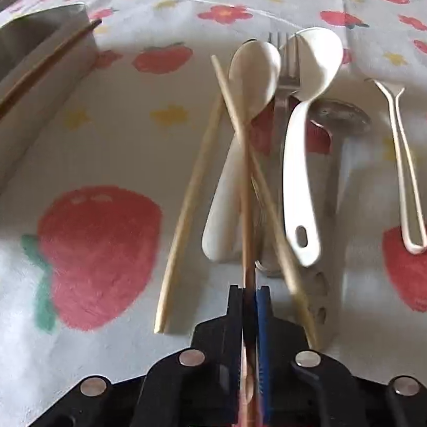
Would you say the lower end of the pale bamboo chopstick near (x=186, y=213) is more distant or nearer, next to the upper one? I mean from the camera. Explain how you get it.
Ends: lower (x=156, y=333); upper (x=223, y=95)
Axis, upper to lower (right, down, forward): x=-0.19, y=0.83, z=-0.53
Result: Nearer

